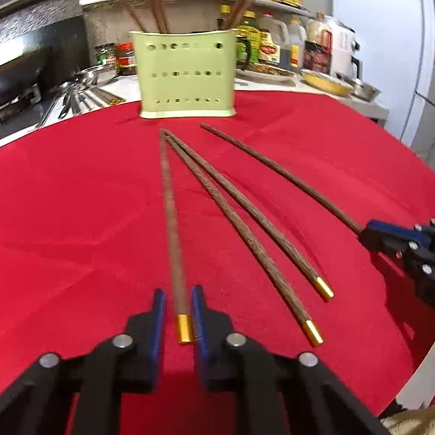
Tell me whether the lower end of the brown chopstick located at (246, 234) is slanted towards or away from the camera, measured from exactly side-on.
towards the camera
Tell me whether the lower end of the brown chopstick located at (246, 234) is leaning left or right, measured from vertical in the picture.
right
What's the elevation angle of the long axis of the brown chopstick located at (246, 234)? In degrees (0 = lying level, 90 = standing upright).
1 degree
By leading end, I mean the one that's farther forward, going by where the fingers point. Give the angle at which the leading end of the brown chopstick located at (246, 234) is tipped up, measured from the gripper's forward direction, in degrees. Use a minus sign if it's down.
33
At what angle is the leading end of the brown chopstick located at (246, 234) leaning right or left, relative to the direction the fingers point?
left by 23 degrees
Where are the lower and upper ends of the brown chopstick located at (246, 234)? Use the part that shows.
(319, 344) and (161, 130)
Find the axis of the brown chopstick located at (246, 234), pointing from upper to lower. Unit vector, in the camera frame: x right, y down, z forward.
(0.46, 0.64, -0.62)
